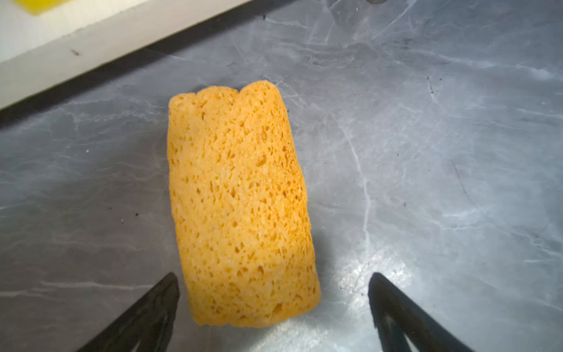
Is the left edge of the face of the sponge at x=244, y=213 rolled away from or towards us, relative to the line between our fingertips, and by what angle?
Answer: 3 degrees away.
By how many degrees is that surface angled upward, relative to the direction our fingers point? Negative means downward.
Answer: 34
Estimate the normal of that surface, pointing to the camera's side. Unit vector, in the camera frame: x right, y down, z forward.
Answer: [0.00, -0.12, -0.99]
